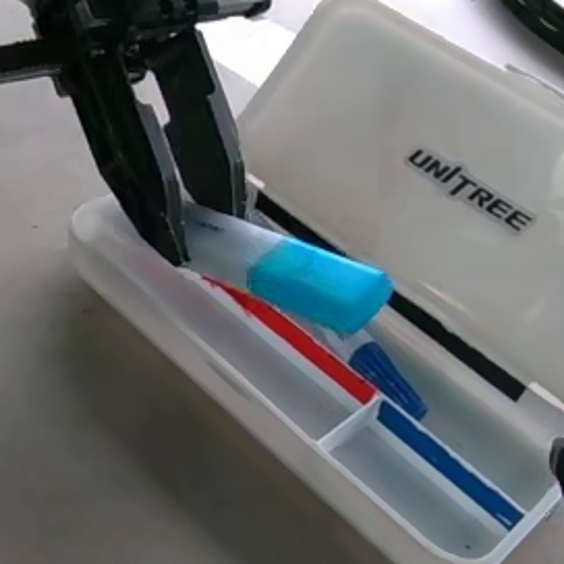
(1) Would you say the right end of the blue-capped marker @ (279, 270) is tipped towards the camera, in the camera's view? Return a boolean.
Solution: true
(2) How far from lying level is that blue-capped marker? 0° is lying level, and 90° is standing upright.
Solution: 10 deg
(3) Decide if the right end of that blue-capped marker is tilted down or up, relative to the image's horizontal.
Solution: down
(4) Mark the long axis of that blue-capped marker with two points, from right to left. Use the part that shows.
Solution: (381, 314) and (179, 227)
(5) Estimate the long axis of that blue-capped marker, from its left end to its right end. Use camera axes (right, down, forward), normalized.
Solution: (0.84, 0.37, -0.40)
